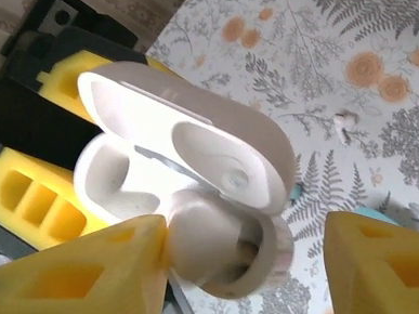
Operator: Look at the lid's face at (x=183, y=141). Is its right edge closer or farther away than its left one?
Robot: Closer.
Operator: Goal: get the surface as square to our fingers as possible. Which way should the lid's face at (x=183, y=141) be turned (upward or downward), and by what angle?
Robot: Turn it upward by 11 deg.
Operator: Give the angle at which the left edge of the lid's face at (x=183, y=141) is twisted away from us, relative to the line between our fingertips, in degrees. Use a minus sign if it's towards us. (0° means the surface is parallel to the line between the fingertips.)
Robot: 35
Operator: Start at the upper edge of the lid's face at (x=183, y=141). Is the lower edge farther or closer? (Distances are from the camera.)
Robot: Farther.
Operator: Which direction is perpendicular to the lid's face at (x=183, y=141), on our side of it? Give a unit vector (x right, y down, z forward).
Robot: [-0.60, 0.61, -0.51]
